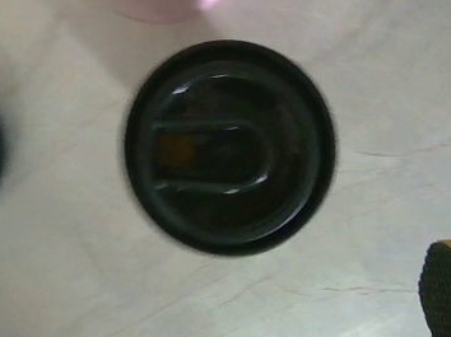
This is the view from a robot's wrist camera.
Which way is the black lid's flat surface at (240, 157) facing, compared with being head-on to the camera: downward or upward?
Down.
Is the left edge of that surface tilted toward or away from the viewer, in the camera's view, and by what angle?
Away by 2 degrees.
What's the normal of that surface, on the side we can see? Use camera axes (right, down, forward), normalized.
(-0.06, 0.18, -0.98)
